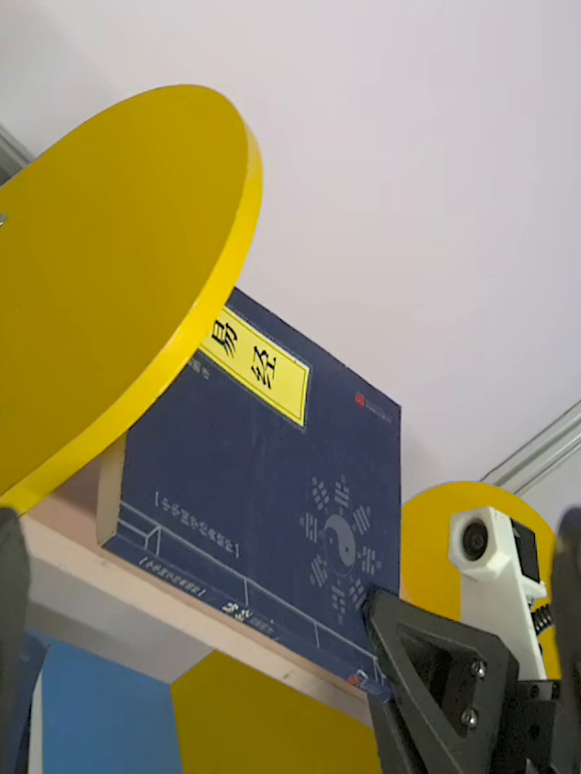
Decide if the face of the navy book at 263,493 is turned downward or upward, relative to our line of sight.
up
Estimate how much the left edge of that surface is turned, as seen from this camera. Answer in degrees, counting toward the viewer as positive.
46
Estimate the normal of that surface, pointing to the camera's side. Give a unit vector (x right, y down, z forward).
x=0.73, y=-0.30, z=-0.61
